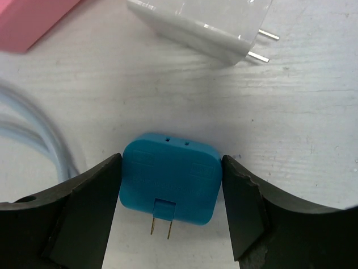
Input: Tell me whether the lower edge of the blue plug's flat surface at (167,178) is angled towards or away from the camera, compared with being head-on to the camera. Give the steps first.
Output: Normal (right, down, forward): [-0.14, 0.24, -0.96]
Result: away
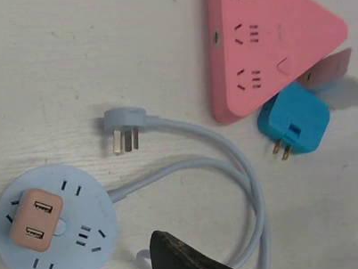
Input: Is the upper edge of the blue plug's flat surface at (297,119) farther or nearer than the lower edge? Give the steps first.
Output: Normal (right, down, forward): [0.48, -0.14, -0.87]
Result: farther
